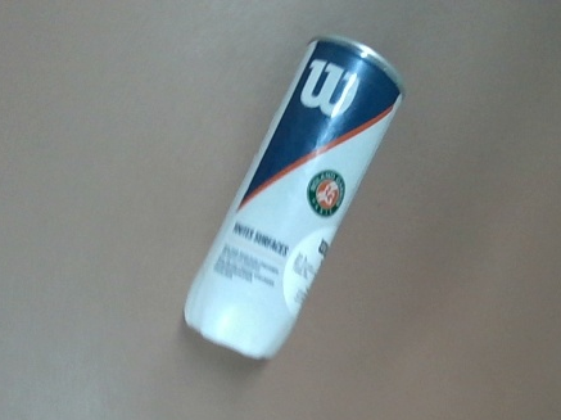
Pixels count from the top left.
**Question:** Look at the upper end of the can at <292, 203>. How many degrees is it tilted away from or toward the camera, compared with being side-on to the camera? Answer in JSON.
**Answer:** {"direction": "away", "degrees": 8}

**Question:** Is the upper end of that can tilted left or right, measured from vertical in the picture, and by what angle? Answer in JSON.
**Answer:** {"direction": "right", "degrees": 26}

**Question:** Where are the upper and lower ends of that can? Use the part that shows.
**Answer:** <368, 47> and <224, 347>

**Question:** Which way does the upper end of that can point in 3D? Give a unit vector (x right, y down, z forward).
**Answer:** x=0.44, y=-0.89, z=0.10

